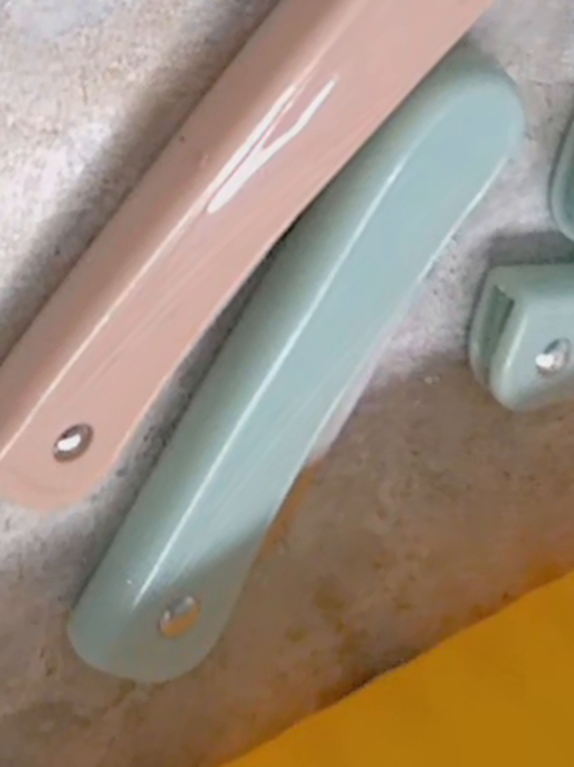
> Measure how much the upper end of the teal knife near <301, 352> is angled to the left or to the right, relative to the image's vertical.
Right by 32 deg.
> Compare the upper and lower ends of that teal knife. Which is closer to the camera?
Upper.
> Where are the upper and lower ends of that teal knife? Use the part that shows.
<483, 57> and <102, 674>
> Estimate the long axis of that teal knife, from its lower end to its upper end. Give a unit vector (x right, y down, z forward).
[0.55, -0.79, -0.27]
